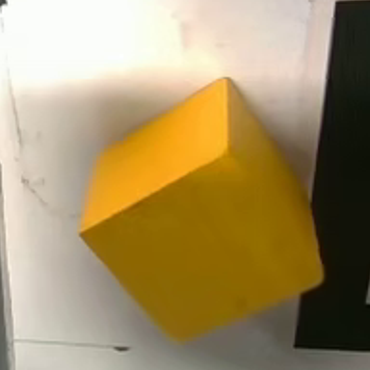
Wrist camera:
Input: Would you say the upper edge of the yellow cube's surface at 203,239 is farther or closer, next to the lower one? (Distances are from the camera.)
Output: closer
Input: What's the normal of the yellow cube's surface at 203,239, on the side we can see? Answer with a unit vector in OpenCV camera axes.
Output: (-0.02, 0.50, -0.86)
